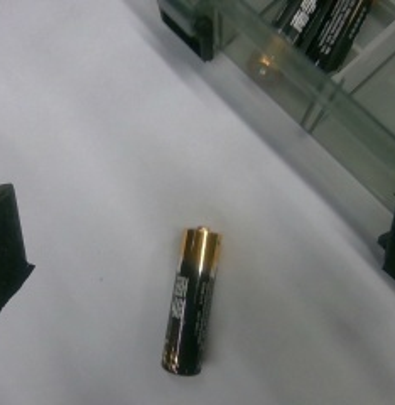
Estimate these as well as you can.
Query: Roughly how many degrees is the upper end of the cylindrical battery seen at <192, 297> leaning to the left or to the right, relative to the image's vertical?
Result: 10° right.
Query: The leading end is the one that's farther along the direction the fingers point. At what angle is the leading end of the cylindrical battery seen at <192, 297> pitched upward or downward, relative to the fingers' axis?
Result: 66° up.
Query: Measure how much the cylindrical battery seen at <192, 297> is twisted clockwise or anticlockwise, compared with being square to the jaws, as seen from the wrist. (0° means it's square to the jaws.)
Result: 11° clockwise.
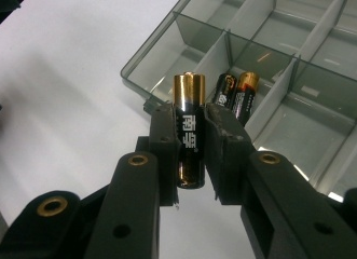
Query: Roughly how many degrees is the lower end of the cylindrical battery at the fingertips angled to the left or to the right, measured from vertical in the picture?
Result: 1° right.
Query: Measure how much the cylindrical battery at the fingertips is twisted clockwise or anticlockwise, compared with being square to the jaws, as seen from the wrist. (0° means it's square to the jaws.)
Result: 2° anticlockwise.
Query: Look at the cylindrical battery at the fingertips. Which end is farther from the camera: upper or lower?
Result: Lower.
